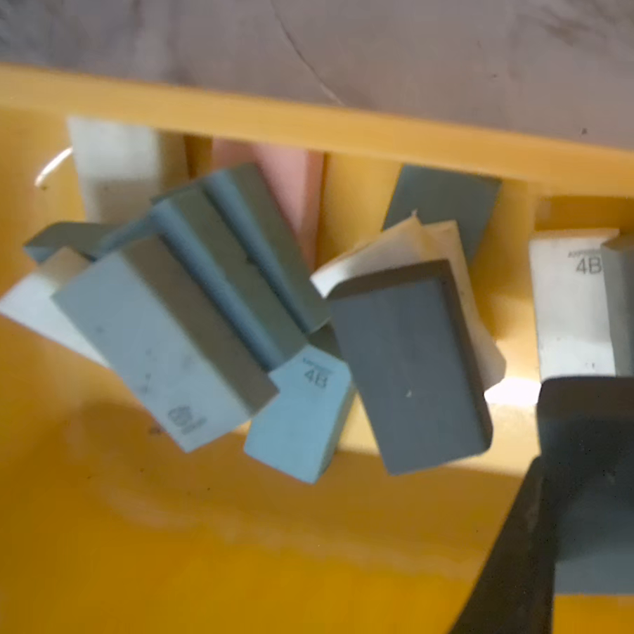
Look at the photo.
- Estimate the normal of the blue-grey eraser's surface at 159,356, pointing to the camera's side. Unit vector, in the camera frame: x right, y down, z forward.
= x=-0.55, y=0.46, z=-0.70
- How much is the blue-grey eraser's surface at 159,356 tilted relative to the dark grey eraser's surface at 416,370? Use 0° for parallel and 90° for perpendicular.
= 13°
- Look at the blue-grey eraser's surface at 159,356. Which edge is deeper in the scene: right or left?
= The left edge
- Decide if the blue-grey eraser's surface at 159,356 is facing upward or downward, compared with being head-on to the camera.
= Downward
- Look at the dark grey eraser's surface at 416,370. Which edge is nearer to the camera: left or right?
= The right edge
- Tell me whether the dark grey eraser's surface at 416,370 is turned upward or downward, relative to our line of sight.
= Downward
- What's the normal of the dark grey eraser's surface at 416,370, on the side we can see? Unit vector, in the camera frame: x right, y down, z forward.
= x=-0.36, y=0.46, z=-0.81
